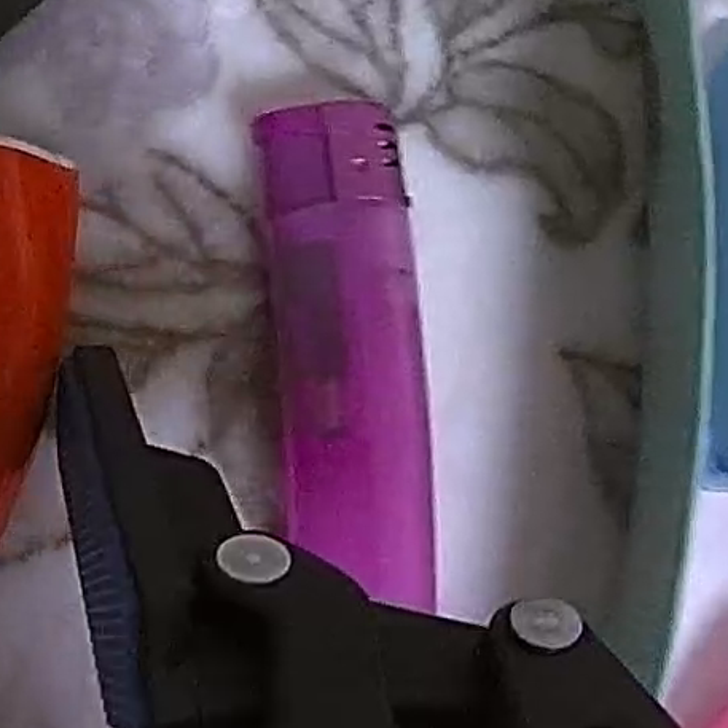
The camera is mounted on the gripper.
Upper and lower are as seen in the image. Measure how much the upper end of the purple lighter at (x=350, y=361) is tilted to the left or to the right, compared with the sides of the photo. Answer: left by 6°
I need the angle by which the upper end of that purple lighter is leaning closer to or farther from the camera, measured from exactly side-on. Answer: closer by 1°
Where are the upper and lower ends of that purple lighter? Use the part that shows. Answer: (x=316, y=103) and (x=366, y=619)
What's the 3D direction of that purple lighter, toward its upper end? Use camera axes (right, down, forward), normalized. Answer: [-0.12, -0.99, -0.02]
